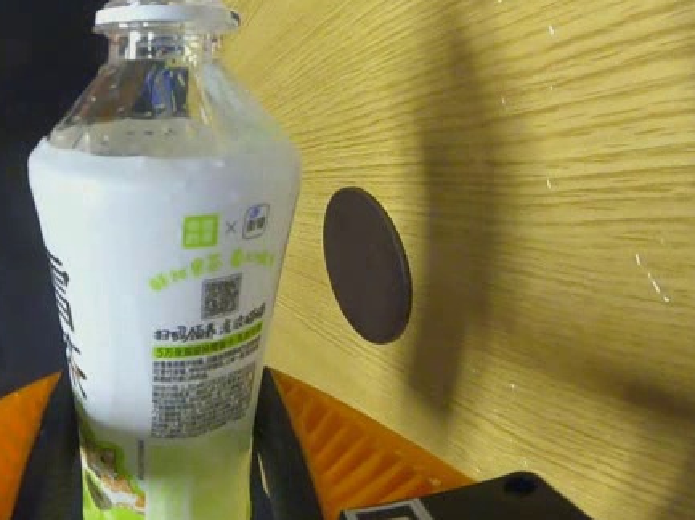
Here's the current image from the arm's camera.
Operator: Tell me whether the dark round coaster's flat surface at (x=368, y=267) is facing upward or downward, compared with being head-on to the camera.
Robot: down
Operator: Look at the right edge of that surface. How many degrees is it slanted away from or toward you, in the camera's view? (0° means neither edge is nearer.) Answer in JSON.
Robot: {"direction": "toward", "degrees": 59}
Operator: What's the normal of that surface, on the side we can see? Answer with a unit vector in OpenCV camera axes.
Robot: x=-0.85, y=0.23, z=-0.46
